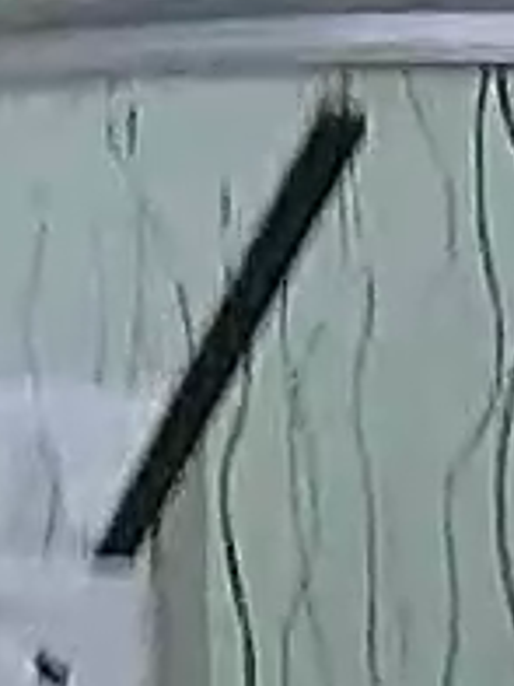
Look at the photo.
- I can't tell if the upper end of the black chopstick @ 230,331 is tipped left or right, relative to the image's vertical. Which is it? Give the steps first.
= Ends: upper 351,103; lower 109,563
Result: Right.
